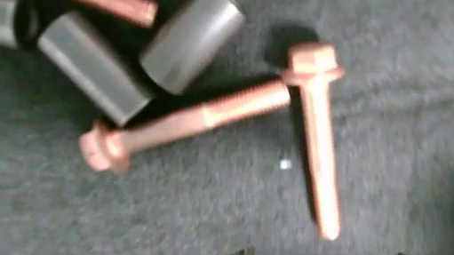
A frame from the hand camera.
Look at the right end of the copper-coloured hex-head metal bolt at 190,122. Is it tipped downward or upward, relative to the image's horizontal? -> upward
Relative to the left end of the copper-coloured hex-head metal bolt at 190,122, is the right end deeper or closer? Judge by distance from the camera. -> closer
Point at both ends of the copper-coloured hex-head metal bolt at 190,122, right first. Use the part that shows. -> 288,89 and 84,158
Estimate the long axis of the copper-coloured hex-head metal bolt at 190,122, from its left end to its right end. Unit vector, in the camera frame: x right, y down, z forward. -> x=0.93, y=-0.32, z=-0.18
